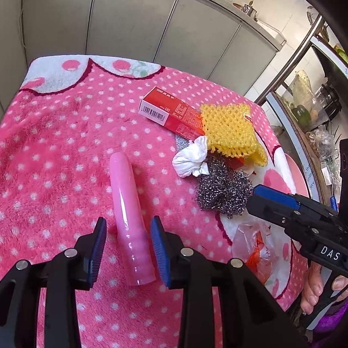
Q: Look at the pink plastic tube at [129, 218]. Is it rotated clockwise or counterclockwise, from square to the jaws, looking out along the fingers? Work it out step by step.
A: Ends: upper [117, 152]; lower [142, 284]
Axis, lower to upper (right, down, forward): (-0.28, -0.88, 0.38)
Fingers: (-0.26, -0.23, 0.94)
Result: counterclockwise
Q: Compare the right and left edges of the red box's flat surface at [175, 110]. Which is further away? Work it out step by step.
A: Normal (right, down, forward): (0.41, -0.44, -0.80)
Result: the right edge
